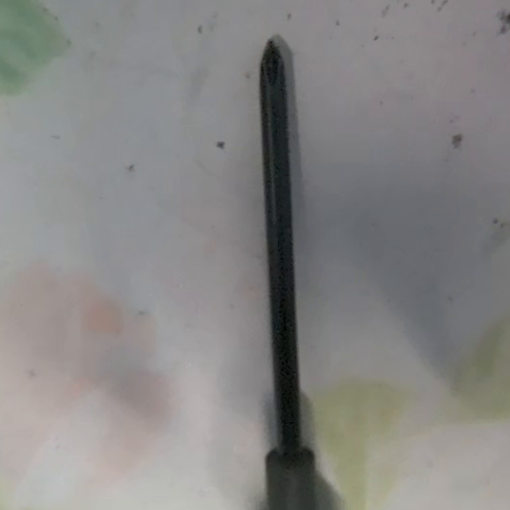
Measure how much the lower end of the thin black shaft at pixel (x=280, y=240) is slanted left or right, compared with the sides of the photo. 2 degrees right.
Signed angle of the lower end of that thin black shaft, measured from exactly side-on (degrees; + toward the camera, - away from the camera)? -16
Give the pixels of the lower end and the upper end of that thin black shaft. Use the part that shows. (x=288, y=450) and (x=272, y=39)
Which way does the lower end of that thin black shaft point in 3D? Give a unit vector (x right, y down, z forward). [0.06, 0.96, 0.28]
